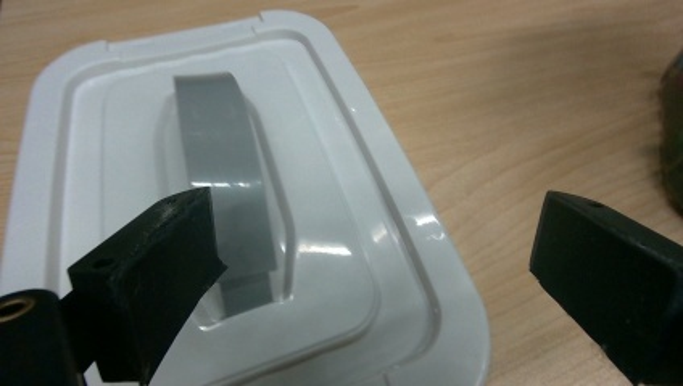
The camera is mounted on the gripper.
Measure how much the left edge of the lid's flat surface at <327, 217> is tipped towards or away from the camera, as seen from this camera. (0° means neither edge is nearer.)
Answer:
0 degrees
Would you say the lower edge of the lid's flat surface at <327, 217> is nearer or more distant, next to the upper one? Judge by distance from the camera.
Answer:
nearer
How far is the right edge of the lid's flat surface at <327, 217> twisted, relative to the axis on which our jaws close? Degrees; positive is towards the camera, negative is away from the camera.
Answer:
-2
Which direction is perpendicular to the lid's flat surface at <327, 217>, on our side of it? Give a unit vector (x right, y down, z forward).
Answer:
x=0.03, y=-0.50, z=-0.86
